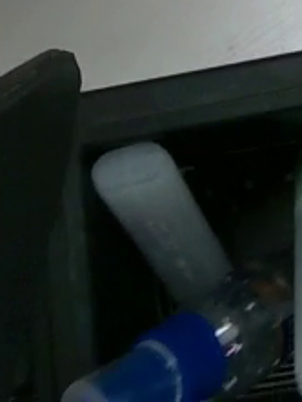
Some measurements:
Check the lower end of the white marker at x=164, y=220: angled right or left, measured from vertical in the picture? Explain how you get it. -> Ends: lower x=214, y=297; upper x=116, y=146
Result: Right.
